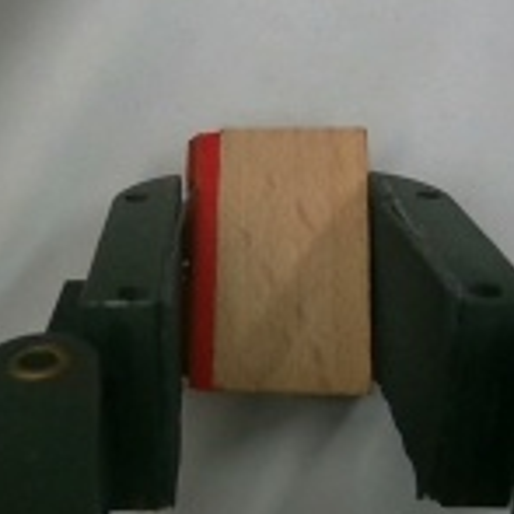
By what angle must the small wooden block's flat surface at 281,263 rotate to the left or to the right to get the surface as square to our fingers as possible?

Turn it right by 2 degrees

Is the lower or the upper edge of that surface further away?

Upper

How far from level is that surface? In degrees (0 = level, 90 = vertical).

4 degrees

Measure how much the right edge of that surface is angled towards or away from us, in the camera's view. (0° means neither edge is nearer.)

Away by 3 degrees

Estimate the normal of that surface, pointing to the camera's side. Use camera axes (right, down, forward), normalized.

[0.03, -0.15, -0.99]

